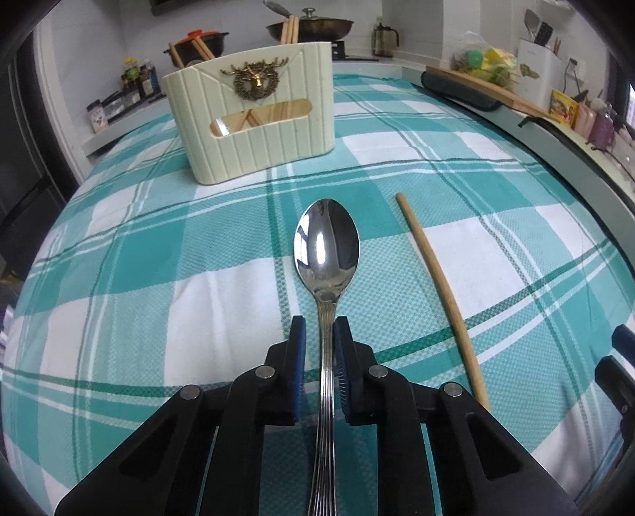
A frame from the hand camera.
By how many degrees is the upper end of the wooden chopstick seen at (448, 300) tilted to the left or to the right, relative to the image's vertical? Left by 22°
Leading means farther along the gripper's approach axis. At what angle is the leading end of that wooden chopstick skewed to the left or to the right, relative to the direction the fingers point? Left by 6°
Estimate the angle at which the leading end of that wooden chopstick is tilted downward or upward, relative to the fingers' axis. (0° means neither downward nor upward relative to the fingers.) Up by 34°
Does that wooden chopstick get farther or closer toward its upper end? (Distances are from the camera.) Farther
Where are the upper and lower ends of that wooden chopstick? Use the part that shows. (396, 194) and (484, 412)
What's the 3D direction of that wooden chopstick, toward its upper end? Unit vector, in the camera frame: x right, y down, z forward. x=-0.09, y=-0.75, z=0.66
